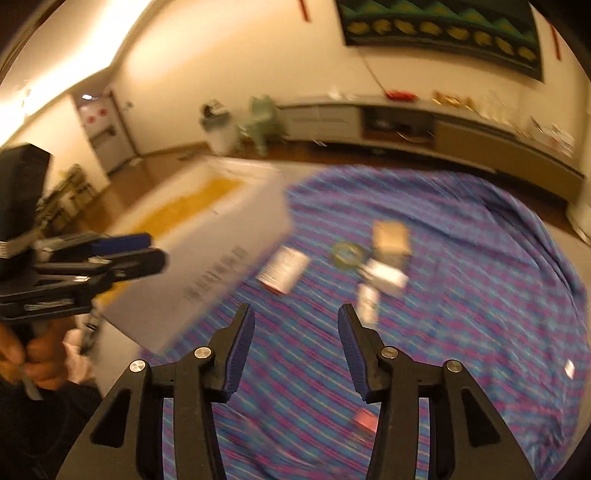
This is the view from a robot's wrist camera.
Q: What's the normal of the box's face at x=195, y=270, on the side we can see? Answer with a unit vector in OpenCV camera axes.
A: (0.76, 0.35, -0.55)
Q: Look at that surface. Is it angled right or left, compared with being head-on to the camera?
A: Right.
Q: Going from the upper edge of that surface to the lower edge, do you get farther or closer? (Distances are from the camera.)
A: Farther.
